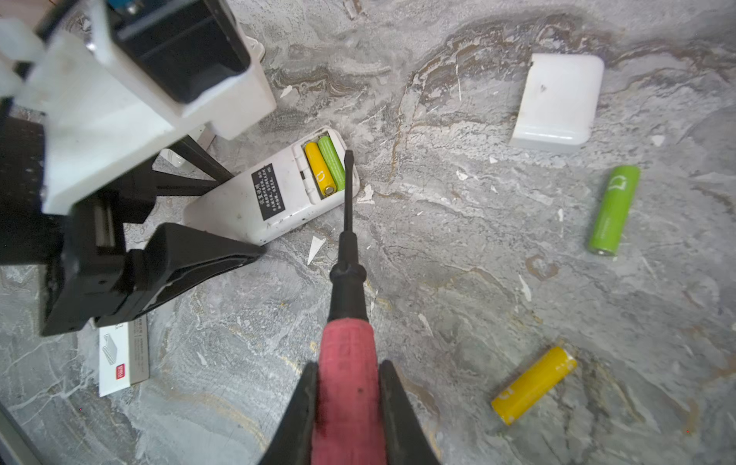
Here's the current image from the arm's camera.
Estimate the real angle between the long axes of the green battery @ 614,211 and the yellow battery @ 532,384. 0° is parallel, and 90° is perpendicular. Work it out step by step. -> Ends: lower 602,255; upper 626,165
Axis, upper to lower (right, down, forward): (-0.37, 0.92, -0.13)
Other ends: right 567,353; left 498,415
Other axis, left to right: (0.74, -0.68, 0.00)
Result: 26°
